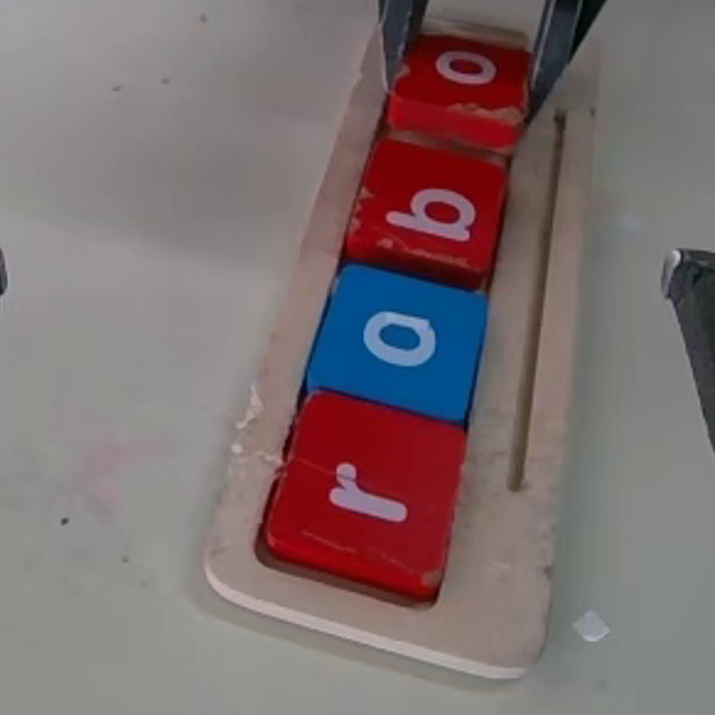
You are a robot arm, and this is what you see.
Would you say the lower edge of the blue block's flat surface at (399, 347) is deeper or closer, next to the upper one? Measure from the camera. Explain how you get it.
Normal (right, down, forward): (0.08, -0.54, -0.84)
Result: closer
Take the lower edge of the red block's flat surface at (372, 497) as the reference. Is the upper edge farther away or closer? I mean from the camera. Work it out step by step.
Normal (right, down, forward): (0.09, -0.50, -0.86)
Result: farther away
